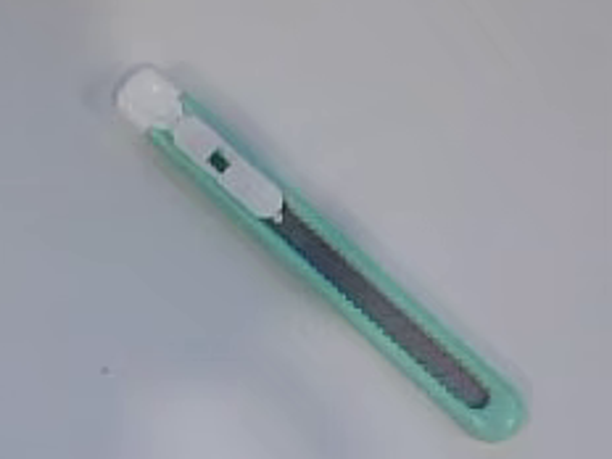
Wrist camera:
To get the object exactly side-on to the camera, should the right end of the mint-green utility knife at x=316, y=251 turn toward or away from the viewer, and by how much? turn it 1° toward the viewer
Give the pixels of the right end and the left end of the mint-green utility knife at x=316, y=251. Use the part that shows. x=515, y=431 and x=127, y=77
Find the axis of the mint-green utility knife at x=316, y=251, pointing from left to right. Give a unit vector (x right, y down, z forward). x=0.73, y=0.68, z=-0.01
